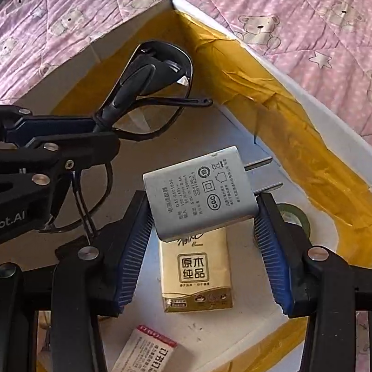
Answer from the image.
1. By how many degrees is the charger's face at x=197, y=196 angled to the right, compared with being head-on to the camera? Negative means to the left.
-6
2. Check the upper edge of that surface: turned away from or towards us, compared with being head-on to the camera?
Away from us
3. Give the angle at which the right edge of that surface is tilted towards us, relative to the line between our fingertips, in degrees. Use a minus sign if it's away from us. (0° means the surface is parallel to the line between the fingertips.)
5
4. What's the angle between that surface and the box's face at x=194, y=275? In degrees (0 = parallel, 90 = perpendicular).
4 degrees
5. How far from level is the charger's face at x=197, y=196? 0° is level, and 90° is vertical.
1 degree
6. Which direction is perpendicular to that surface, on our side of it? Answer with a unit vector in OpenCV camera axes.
[-0.14, -0.24, -0.96]
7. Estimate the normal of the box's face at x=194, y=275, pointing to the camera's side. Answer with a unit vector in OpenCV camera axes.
[-0.20, -0.26, -0.94]
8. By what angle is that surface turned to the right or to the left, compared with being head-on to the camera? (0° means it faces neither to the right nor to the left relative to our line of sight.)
10 degrees to the left
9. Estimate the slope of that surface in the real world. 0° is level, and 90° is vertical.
4 degrees
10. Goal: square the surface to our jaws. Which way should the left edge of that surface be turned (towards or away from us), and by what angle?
Turn it 9 degrees towards us
